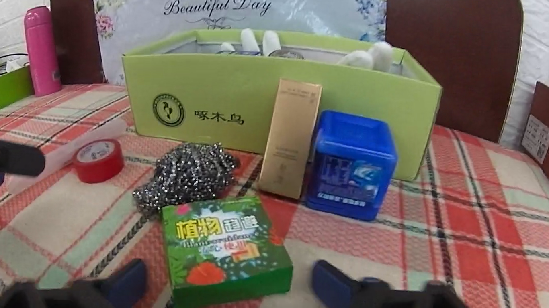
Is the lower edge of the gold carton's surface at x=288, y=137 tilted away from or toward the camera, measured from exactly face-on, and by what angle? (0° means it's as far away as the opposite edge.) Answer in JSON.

{"direction": "toward", "degrees": 3}

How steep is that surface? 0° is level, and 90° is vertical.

62°

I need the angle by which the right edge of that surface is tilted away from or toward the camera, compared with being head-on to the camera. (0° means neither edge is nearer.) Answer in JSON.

{"direction": "toward", "degrees": 6}

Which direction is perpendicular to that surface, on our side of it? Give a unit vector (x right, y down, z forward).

x=-0.15, y=0.00, z=-0.99

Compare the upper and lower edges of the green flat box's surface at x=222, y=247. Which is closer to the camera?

lower

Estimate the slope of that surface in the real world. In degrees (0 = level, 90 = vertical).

1°

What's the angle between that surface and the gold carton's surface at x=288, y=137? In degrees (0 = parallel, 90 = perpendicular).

62°

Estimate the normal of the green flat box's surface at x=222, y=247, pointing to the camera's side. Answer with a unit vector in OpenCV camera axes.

x=0.08, y=-0.87, z=-0.48

